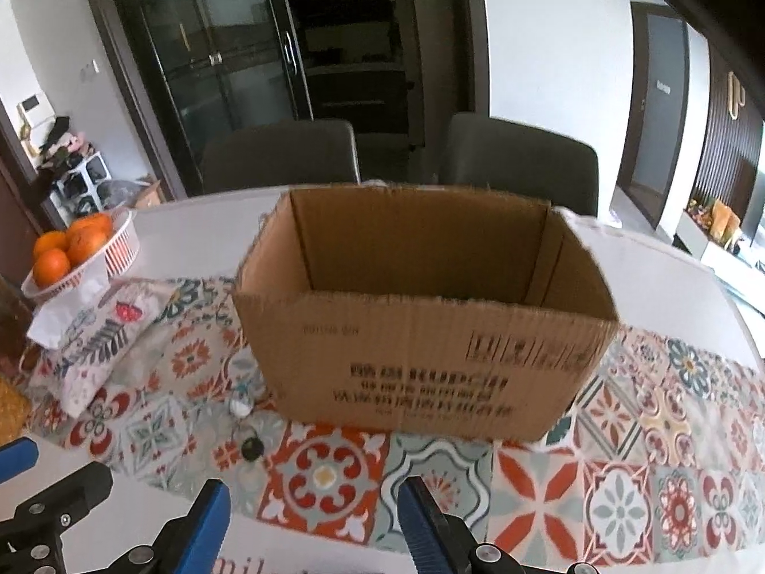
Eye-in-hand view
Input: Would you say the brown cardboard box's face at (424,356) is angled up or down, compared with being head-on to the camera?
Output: Down
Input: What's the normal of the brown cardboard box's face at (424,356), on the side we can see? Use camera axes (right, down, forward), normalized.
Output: (-0.08, 0.65, -0.75)
